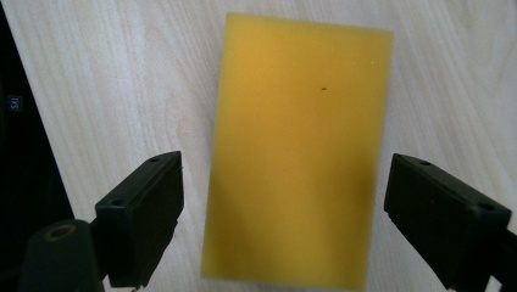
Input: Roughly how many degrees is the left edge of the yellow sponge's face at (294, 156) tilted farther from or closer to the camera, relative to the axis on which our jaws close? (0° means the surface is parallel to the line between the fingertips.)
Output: 0°.
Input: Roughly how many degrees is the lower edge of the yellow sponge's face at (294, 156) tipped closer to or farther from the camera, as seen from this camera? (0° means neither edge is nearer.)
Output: 4° farther.
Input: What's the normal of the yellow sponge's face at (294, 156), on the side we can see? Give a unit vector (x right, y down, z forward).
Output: [0.01, 0.02, -1.00]
